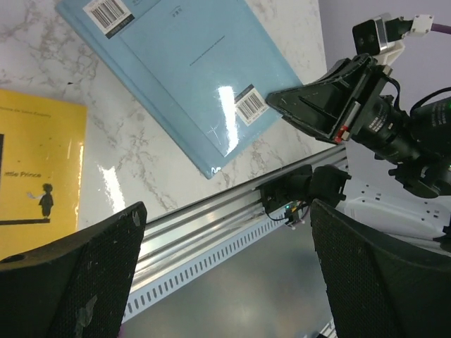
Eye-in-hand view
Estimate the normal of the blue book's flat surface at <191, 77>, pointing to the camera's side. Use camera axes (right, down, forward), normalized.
(0.27, 0.17, -0.95)
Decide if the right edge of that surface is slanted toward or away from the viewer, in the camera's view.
Away.
